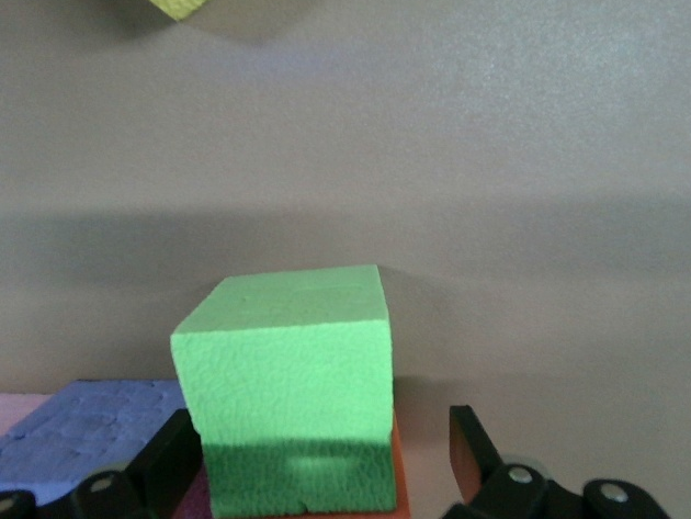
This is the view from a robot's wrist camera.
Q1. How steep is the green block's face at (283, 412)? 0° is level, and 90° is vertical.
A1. 0 deg

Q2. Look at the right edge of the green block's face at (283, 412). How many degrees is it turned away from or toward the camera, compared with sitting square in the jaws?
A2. 2 deg toward

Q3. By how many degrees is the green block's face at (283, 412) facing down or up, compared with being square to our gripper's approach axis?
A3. 8 deg down

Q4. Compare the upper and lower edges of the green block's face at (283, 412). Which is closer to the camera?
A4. Upper

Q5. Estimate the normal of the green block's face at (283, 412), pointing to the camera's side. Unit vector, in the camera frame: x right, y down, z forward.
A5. [-0.04, 0.25, -0.97]

